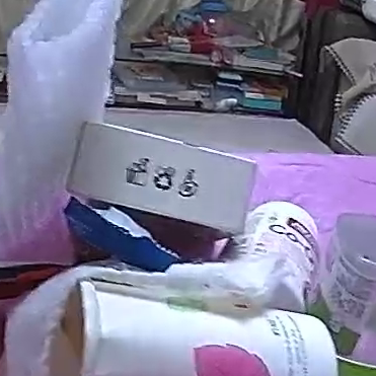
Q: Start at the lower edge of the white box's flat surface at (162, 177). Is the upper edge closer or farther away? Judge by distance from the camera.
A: Farther away.
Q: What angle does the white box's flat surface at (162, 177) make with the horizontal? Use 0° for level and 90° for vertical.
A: 58 deg.
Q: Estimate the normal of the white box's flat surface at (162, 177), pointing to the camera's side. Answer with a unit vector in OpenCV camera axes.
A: [0.17, -0.14, -0.98]
